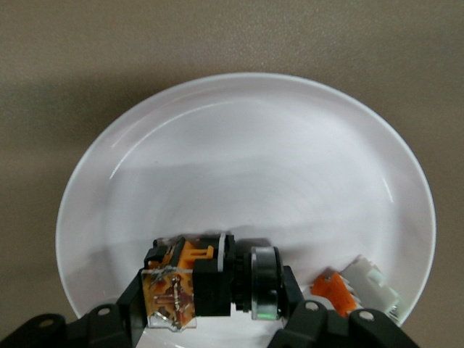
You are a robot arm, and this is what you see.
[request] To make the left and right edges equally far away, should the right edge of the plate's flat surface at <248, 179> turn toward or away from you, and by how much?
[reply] turn it toward me by 5 deg
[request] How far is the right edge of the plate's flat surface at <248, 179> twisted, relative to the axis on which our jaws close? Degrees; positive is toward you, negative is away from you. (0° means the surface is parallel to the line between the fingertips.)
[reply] -1
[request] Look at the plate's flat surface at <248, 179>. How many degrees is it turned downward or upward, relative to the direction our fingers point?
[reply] downward by 14 deg
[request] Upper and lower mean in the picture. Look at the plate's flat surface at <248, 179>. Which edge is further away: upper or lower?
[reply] the lower edge
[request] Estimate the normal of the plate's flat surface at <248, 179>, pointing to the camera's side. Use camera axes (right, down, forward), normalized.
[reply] (0.02, 0.34, -0.94)
